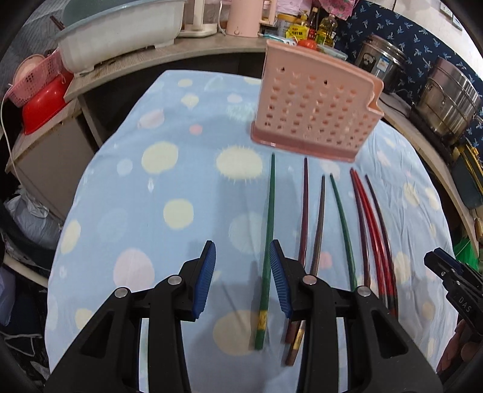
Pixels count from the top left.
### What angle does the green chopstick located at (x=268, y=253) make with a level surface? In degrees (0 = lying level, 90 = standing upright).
1 degree

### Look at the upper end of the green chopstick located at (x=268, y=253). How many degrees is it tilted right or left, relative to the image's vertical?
4 degrees right

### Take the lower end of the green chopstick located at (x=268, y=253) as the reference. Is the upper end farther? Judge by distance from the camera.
yes

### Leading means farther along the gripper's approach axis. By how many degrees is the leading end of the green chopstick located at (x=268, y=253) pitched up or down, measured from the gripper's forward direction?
41 degrees up

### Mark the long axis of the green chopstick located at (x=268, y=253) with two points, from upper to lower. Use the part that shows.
(x=272, y=153) and (x=258, y=350)

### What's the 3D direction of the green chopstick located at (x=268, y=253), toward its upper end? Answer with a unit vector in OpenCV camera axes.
(0.12, -0.82, 0.55)

